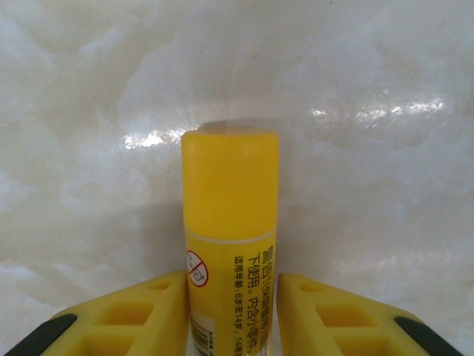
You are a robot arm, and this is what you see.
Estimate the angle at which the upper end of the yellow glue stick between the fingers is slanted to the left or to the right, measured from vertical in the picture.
1 deg to the right.
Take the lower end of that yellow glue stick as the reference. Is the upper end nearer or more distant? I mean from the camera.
Nearer.
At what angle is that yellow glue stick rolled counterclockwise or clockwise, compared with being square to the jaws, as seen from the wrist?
1 deg clockwise.
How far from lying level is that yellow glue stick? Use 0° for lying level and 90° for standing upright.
2 deg.
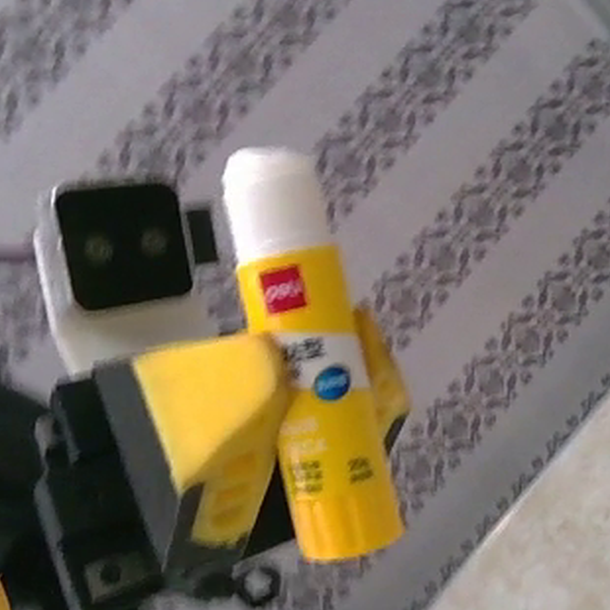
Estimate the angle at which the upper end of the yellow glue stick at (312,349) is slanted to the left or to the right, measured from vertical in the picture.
12 deg to the left.
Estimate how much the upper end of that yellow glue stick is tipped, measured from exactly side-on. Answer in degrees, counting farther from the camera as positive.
0
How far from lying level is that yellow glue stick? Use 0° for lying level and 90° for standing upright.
51 deg.
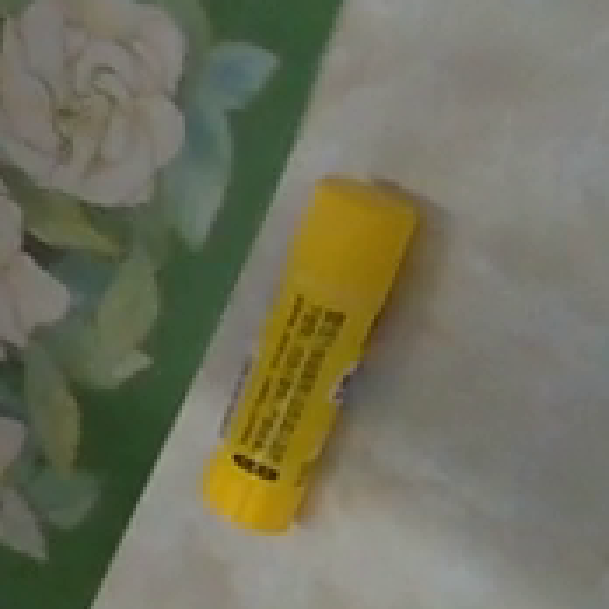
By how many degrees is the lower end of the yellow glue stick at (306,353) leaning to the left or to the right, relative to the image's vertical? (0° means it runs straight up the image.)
22 deg to the left.
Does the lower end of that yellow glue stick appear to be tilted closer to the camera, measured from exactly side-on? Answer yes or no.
No.
